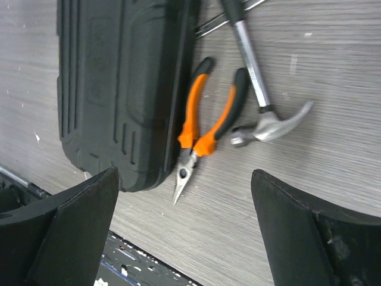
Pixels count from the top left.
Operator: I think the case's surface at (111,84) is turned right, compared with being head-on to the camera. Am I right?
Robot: nope
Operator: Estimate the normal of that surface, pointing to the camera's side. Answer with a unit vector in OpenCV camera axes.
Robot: (-0.49, 0.15, -0.86)
